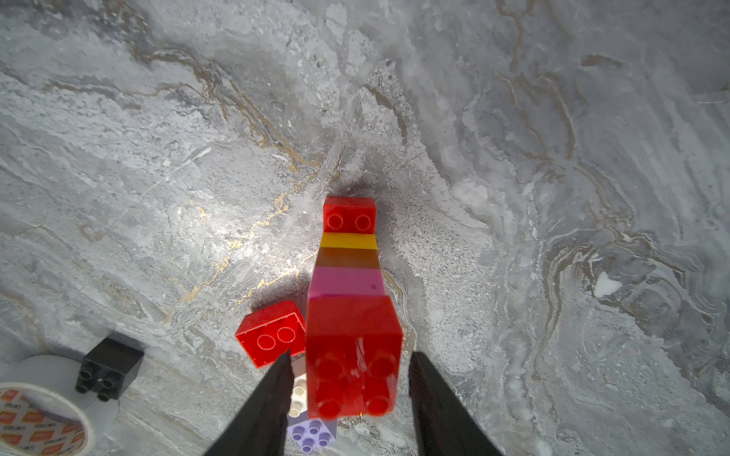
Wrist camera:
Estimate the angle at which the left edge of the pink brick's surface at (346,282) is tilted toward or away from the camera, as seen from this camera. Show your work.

Normal (right, down, forward): [0.08, -0.91, -0.40]
Result: toward the camera by 5°

